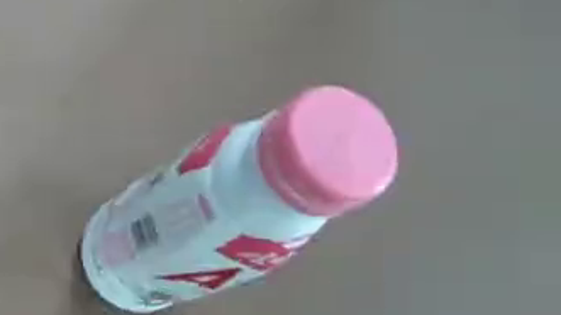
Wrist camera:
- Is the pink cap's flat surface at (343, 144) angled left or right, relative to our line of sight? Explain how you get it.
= Normal (right, down, forward): [0.51, -0.26, -0.82]
Result: right
